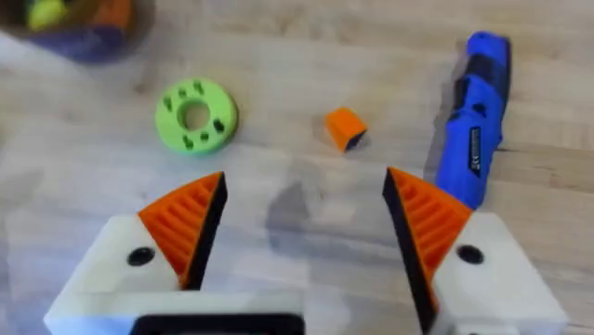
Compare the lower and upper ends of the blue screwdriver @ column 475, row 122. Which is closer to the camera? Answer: Lower
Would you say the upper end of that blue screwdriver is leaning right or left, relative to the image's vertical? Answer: Right
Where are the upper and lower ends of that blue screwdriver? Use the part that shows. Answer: column 499, row 32 and column 453, row 204
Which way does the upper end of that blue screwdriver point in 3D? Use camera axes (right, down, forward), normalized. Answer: (0.33, -0.94, 0.13)
